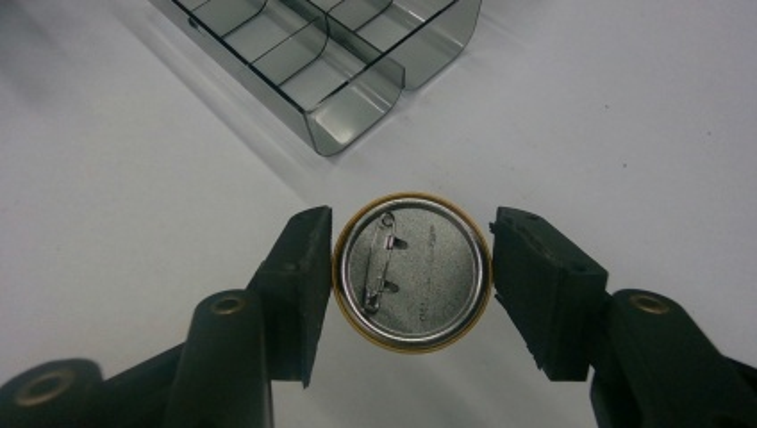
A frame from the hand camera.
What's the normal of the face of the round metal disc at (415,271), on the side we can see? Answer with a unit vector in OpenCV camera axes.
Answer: (-0.01, -0.25, -0.97)
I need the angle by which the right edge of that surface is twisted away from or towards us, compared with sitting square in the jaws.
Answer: towards us by 1°
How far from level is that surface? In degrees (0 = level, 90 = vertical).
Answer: 10°
